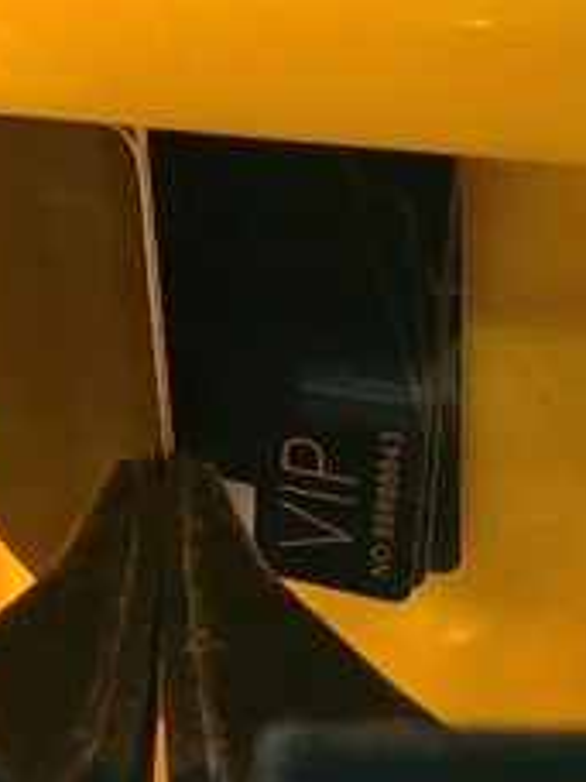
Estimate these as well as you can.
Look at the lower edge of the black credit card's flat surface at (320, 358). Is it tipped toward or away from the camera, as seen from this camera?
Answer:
Away from the camera
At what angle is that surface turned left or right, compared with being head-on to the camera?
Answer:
9 degrees left
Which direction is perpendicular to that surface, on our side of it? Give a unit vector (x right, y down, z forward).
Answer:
[-0.16, 0.57, -0.81]
